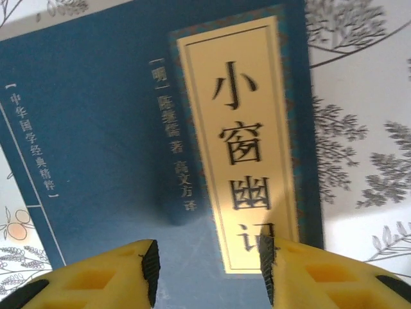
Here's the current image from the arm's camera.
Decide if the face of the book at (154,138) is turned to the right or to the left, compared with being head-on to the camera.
to the left
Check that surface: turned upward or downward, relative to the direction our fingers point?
upward
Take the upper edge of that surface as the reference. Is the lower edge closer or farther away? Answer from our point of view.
farther away
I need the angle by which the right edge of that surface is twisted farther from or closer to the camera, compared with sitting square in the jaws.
10° closer to the camera
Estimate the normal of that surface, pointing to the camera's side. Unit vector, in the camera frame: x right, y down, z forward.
(-0.17, 0.27, -0.95)
